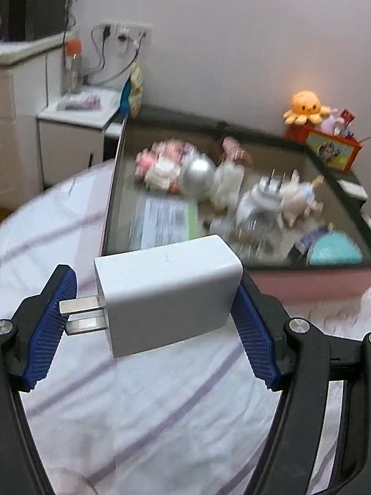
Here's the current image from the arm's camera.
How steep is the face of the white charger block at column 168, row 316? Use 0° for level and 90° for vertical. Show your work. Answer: Normal (right, down, forward): x=0.39, y=0.63, z=-0.67
Up: x=0.22, y=-0.64, z=-0.73
Result: 80 degrees
